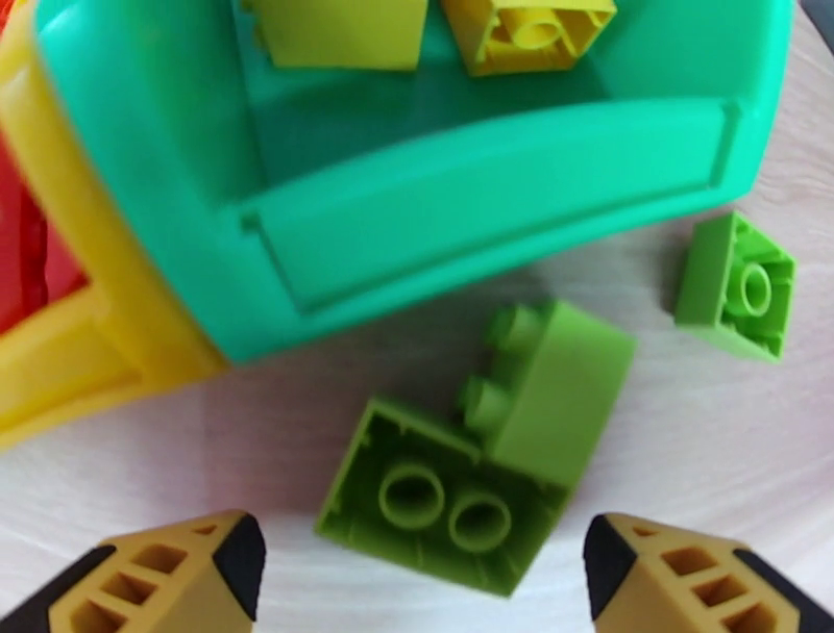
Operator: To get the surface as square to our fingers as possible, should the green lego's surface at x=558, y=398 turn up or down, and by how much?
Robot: turn it down by 27°
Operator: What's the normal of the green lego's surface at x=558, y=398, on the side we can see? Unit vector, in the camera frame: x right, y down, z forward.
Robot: x=0.06, y=-0.01, z=-1.00
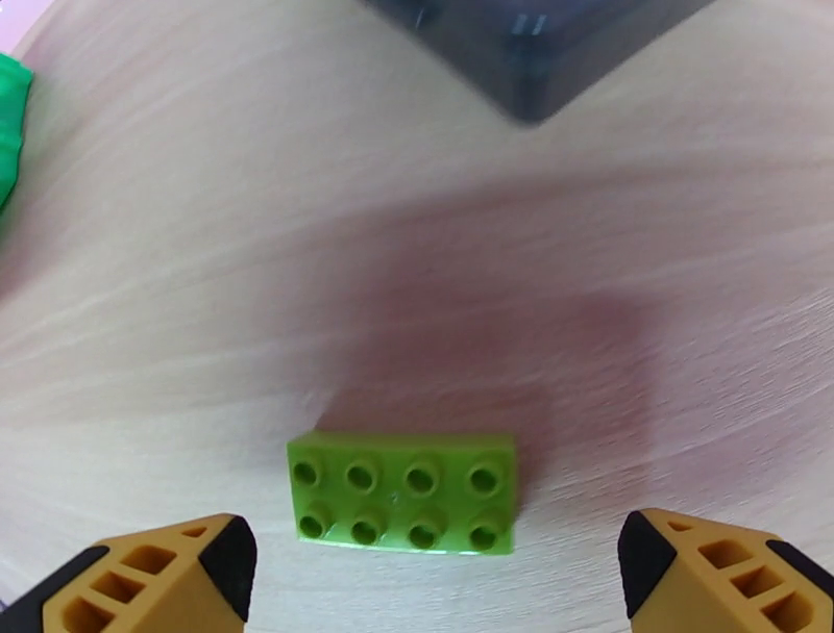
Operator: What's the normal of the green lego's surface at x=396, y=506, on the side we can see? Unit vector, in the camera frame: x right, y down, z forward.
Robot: x=-0.19, y=-0.04, z=-0.98
